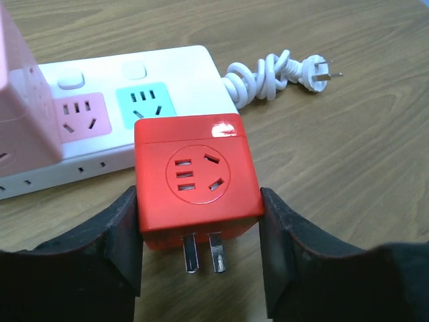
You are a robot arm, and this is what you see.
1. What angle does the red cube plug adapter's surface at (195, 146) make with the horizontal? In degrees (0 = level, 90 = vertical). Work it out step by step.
Normal (right, down, forward): x=0.17, y=-0.43, z=-0.89
Up: x=0.18, y=-0.45, z=-0.88
Result: 2 degrees
